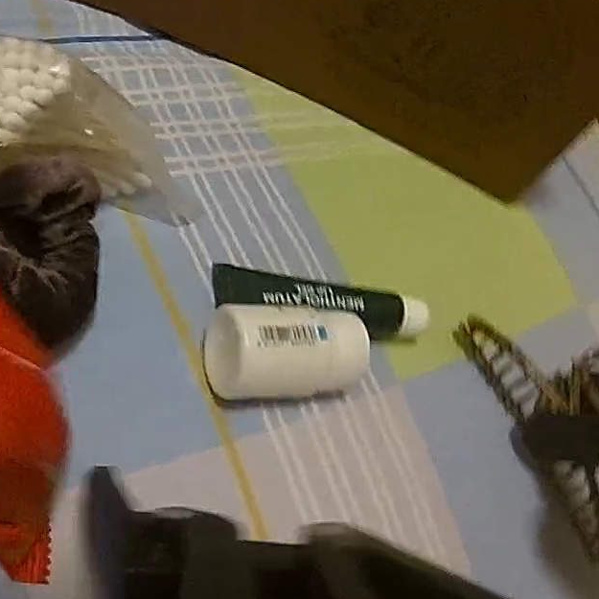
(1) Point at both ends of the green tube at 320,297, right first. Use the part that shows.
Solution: 429,319 and 210,276
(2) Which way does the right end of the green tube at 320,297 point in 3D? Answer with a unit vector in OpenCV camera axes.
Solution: x=0.93, y=0.17, z=0.32
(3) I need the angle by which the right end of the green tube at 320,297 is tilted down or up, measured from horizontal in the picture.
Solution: 11 deg down.
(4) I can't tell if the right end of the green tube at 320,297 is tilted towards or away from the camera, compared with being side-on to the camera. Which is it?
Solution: Away.
